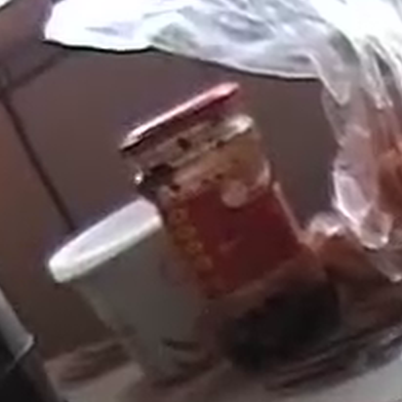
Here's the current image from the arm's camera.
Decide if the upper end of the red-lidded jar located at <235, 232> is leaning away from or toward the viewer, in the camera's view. toward the viewer
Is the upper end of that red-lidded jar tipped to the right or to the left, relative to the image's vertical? to the left
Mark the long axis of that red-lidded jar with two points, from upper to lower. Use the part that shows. <174, 106> and <298, 358>
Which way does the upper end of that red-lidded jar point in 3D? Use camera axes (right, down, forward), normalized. [-0.46, -0.88, -0.14]
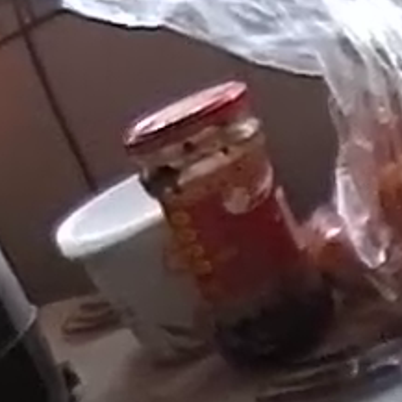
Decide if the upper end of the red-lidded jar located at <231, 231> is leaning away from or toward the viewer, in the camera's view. toward the viewer
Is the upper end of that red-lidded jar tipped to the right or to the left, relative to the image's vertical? to the left
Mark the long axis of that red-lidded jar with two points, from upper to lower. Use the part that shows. <178, 99> and <288, 363>
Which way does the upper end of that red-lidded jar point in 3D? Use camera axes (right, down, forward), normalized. [-0.39, -0.89, -0.24]
